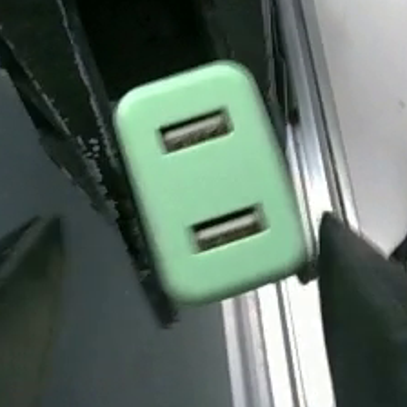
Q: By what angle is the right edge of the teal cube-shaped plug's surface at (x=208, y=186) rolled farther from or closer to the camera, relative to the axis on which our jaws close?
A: 8° closer
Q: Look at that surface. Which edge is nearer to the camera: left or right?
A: right
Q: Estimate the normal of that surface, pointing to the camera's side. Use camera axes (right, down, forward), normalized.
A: x=-0.16, y=-0.02, z=-0.99
